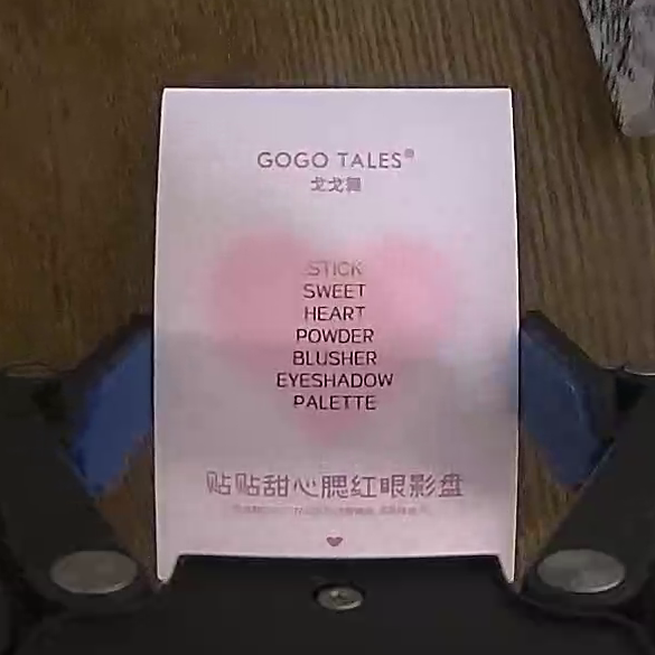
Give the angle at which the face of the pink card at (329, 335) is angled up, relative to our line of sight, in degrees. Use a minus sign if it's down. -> -1
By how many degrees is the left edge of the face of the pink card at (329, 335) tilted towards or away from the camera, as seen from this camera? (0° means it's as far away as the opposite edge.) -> Towards the camera by 3°
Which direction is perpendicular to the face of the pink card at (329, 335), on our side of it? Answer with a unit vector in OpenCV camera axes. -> [0.05, 0.01, -1.00]
